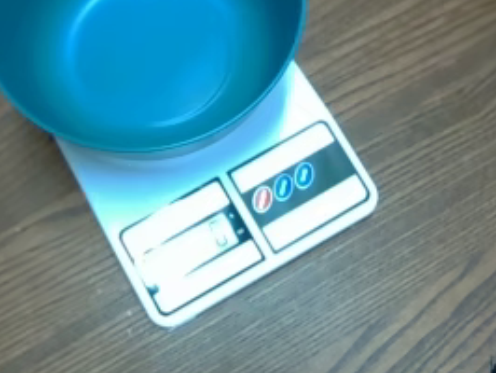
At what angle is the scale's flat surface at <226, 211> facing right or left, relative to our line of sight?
1 deg right
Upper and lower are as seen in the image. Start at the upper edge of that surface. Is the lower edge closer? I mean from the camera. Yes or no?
yes
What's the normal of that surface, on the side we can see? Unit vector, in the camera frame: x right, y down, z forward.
[0.05, -0.20, -0.98]
